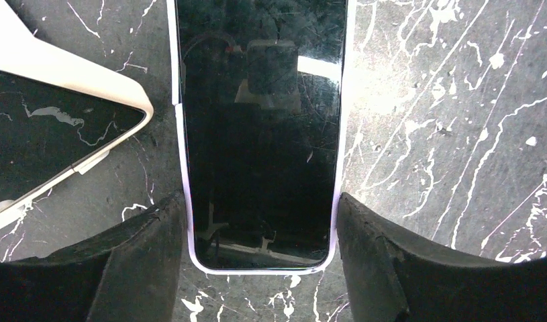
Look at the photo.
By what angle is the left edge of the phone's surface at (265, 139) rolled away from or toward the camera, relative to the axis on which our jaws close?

2 degrees toward

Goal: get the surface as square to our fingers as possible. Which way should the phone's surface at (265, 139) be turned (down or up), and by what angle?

turn it 35 degrees down

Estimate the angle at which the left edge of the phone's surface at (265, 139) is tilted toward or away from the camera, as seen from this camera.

2 degrees toward

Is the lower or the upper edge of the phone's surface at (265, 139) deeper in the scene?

lower

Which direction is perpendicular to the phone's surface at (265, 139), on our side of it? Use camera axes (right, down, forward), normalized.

[0.06, 0.26, -0.96]

